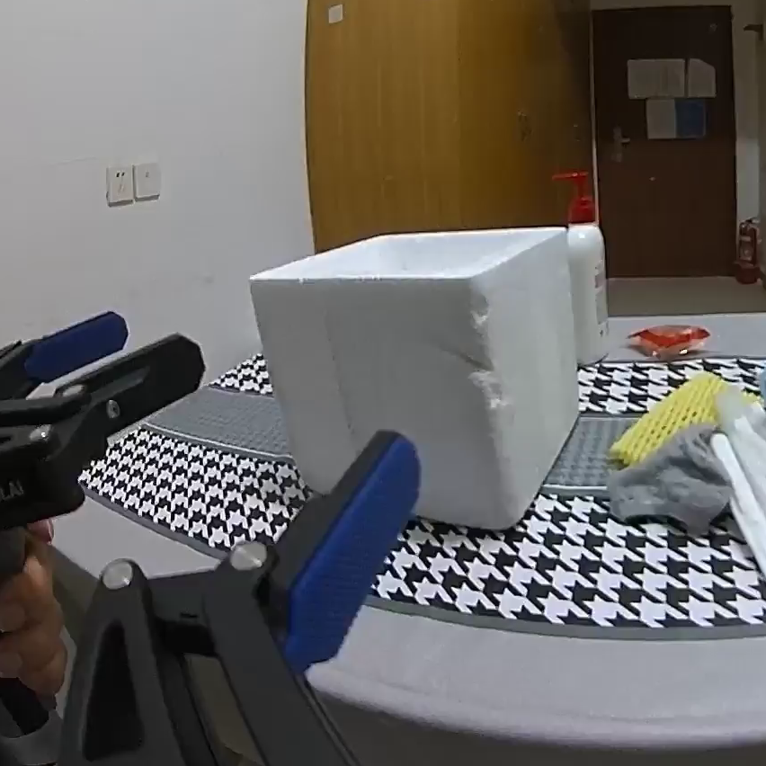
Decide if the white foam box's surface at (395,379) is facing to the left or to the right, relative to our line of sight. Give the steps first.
Normal (right, down, forward): x=-0.53, y=0.40, z=-0.75
Result: to the left
